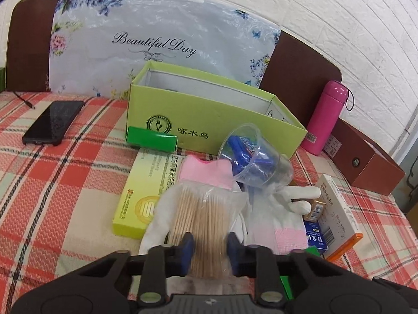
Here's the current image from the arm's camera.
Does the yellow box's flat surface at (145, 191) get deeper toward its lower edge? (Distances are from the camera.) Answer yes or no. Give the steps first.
Normal (right, down, forward): (0.28, -0.78, -0.56)
Result: No.

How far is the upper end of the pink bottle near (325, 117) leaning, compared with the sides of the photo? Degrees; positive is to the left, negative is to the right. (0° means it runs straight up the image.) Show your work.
Ends: upper (339, 82); lower (308, 152)
Result: -24

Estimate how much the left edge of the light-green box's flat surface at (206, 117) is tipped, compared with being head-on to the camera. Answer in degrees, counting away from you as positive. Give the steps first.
Normal (right, down, forward): (0.09, 0.63, -0.77)
Result: -5

